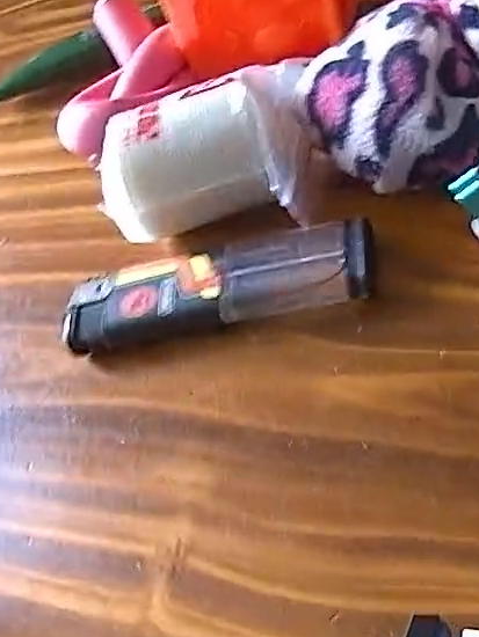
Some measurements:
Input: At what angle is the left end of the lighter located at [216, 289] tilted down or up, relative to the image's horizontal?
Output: down by 13 degrees
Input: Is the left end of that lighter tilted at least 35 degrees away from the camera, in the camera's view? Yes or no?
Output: no
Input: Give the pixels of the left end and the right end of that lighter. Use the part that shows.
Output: [60, 331] and [375, 255]
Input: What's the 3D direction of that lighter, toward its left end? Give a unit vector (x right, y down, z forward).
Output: [-0.94, 0.19, 0.27]
